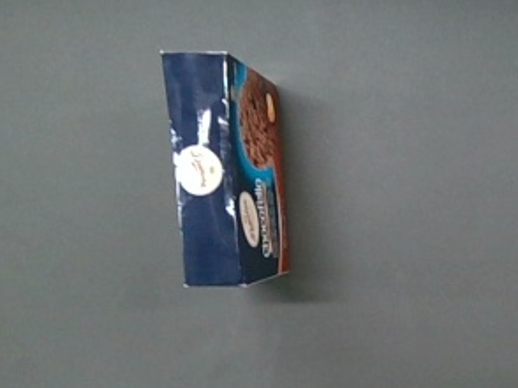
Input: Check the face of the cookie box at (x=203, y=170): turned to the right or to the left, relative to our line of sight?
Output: To the left.
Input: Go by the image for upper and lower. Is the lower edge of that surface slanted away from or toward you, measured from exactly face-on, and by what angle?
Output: Toward me by 2 degrees.
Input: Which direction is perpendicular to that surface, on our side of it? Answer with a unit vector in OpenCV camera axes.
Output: [-0.13, -0.01, -0.99]
